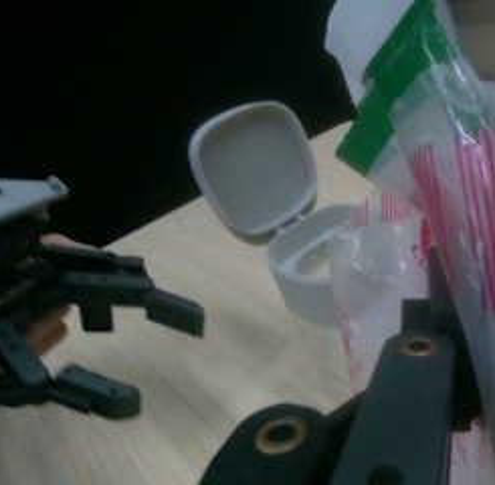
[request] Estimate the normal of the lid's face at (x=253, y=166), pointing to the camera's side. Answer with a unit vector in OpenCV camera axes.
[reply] (0.56, 0.30, -0.77)
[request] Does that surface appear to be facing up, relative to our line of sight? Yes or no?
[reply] no
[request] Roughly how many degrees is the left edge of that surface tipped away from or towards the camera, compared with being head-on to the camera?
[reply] towards by 35 degrees
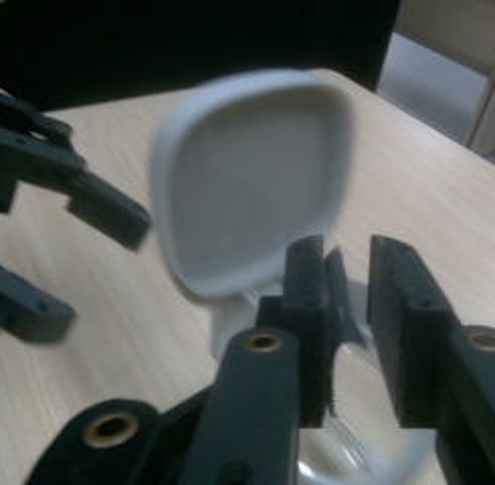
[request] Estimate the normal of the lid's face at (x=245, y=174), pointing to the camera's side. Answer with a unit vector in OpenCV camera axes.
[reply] (0.56, 0.64, -0.52)
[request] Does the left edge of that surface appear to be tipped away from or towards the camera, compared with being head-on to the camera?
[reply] towards
